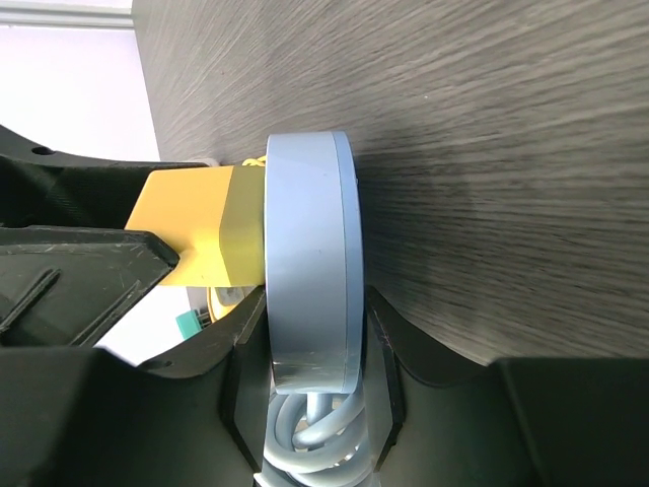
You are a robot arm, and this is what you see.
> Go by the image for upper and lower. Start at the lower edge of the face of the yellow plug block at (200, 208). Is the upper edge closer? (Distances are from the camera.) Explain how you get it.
Normal (right, down, forward): [-0.03, -0.63, -0.78]
Result: no
